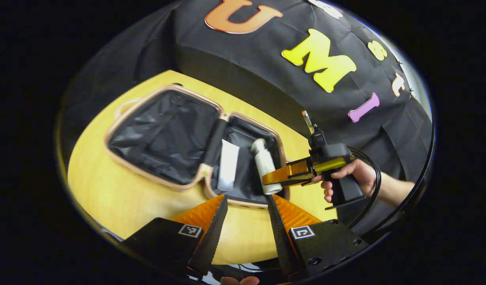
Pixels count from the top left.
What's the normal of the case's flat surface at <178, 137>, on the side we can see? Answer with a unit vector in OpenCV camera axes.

x=0.51, y=-0.51, z=-0.69

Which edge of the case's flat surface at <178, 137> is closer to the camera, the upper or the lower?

the lower edge

